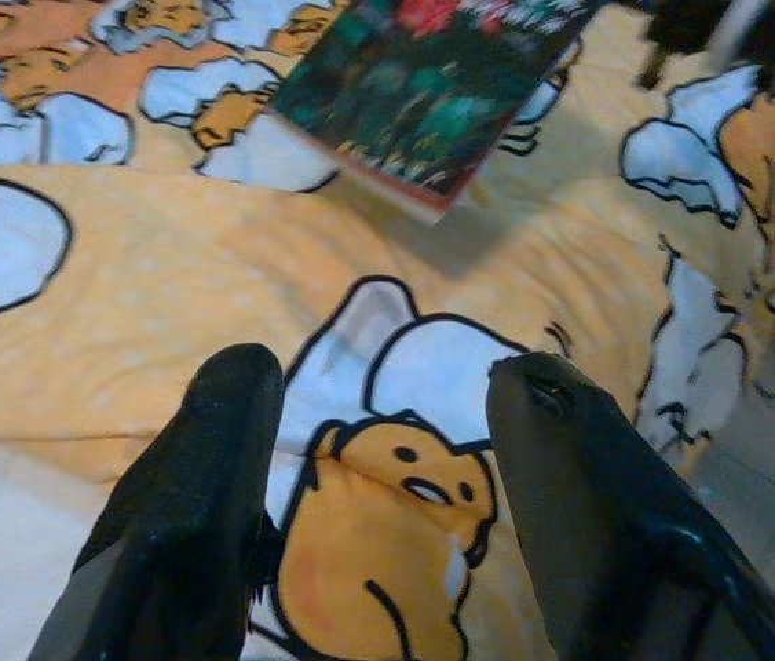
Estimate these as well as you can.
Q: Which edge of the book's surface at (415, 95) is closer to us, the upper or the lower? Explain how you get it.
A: Normal (right, down, forward): [-0.29, -0.33, -0.90]
Result: Lower.
